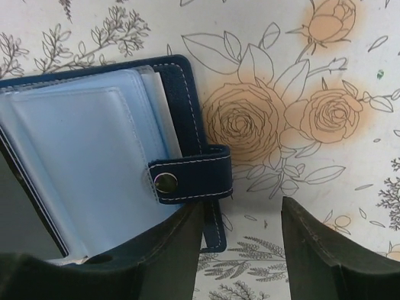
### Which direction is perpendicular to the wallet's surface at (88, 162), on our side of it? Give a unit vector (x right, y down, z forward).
(-0.17, 0.41, -0.90)

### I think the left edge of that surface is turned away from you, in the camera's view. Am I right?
Yes.

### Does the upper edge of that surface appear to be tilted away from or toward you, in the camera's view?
Toward.

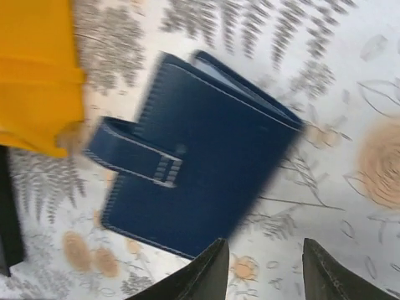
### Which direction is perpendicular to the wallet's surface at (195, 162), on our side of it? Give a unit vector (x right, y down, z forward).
(-0.08, 0.41, -0.91)

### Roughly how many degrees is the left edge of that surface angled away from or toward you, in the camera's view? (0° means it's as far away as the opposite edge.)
Away by 6 deg.

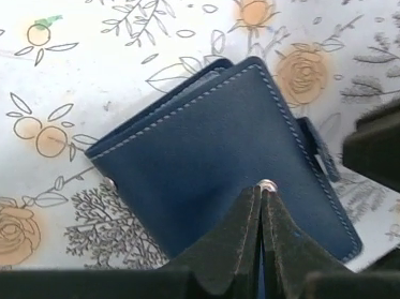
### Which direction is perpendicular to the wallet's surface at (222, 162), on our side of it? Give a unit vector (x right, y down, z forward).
(0.06, 0.18, -0.98)

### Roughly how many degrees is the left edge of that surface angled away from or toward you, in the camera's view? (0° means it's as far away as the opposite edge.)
Toward by 7 deg.

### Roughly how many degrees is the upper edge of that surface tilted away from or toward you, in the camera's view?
Toward by 12 deg.

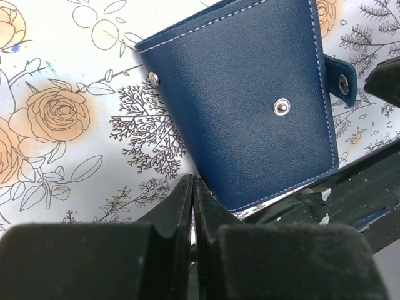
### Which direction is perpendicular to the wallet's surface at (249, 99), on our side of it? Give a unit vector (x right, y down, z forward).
(0.16, 0.38, -0.91)

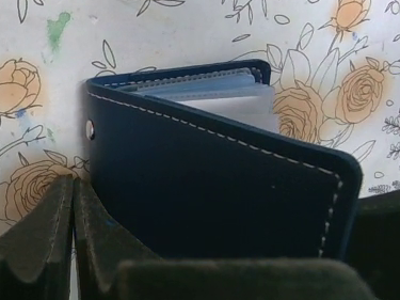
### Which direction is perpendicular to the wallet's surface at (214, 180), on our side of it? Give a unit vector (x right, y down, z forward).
(-0.67, 0.24, -0.70)

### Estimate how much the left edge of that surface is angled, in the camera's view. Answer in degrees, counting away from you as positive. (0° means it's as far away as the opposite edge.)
43

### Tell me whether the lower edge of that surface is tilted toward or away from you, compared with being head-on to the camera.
Away.

